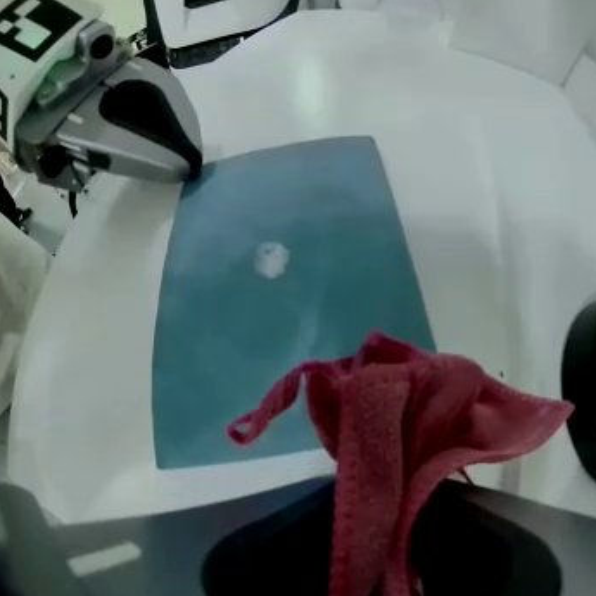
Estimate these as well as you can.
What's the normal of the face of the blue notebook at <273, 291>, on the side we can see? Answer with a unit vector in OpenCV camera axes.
x=-0.24, y=-0.43, z=-0.87
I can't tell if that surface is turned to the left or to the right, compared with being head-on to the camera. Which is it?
to the left
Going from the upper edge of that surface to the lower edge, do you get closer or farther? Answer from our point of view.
closer
